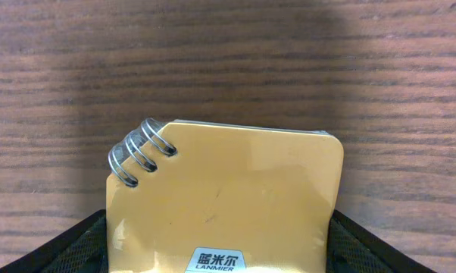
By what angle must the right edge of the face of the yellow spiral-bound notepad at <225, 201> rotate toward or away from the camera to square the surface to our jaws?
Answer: Turn it 1 deg toward the camera.
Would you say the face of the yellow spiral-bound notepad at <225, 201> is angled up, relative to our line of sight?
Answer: No.
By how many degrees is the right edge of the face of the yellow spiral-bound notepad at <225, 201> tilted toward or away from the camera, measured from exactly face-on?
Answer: 4 deg away.
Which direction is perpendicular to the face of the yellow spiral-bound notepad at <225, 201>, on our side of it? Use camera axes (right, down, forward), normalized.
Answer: (0.07, 0.11, -0.99)
